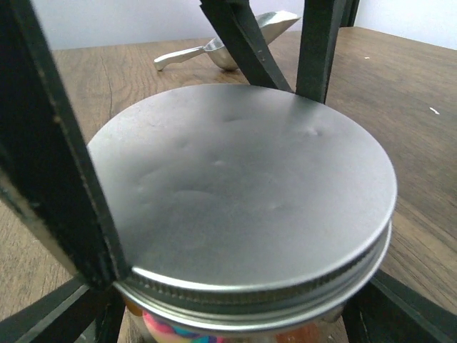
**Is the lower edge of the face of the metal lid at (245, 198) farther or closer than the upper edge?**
Closer.

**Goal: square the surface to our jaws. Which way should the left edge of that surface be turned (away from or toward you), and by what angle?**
Turn it 1° toward me.

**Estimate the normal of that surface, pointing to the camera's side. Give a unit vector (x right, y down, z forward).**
(-0.01, -0.73, -0.68)

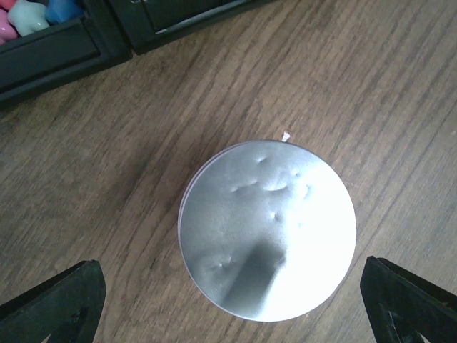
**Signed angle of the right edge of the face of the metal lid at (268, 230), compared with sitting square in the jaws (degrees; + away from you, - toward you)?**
4

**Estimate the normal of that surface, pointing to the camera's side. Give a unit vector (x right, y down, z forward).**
(0.05, -0.06, -1.00)

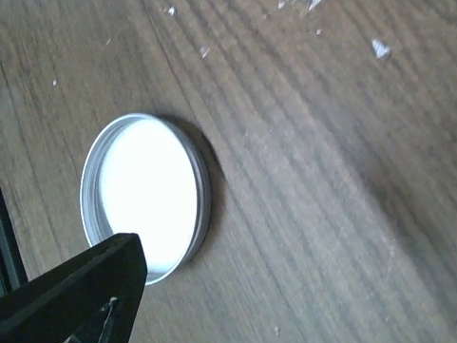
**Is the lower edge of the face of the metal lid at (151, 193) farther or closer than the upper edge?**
Farther.

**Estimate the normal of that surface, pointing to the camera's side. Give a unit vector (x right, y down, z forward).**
(-0.59, 0.08, -0.80)

